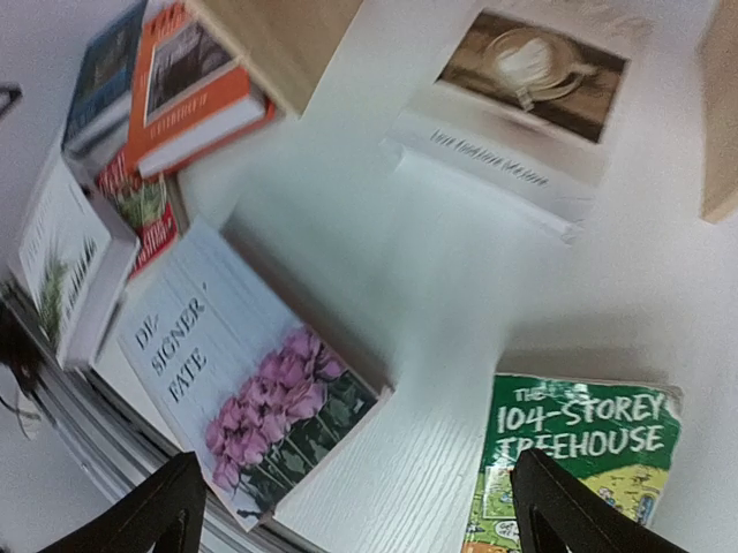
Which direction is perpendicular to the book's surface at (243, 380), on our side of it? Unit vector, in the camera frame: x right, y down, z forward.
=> x=-0.32, y=-0.19, z=-0.93
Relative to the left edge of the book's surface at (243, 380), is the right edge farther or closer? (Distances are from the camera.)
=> closer
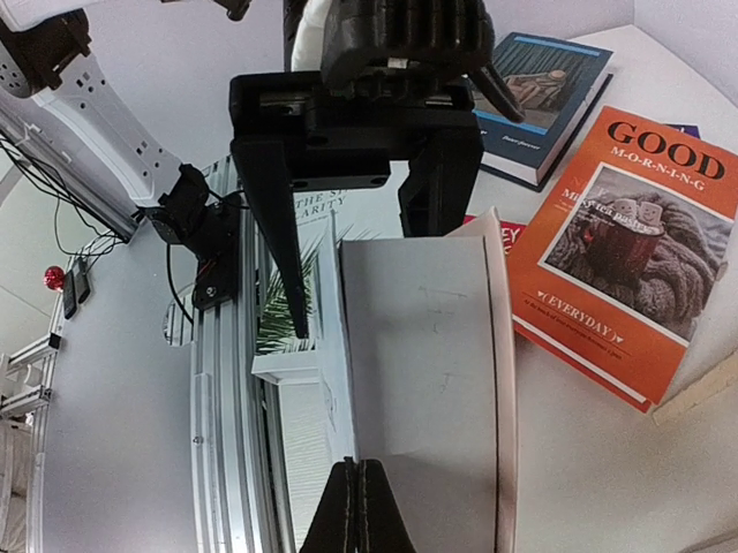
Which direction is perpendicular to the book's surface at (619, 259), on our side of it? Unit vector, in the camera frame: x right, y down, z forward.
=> x=-0.41, y=-0.48, z=-0.77
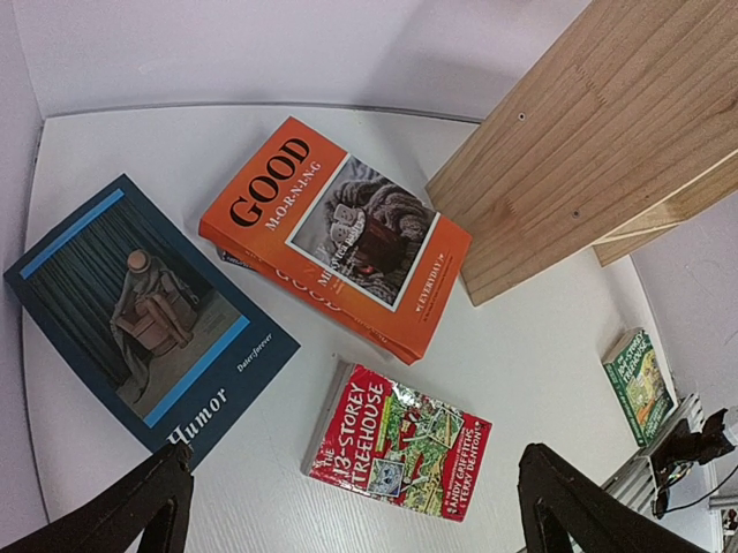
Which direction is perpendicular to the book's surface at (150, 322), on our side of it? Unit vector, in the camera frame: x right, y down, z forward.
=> x=0.39, y=-0.36, z=-0.85
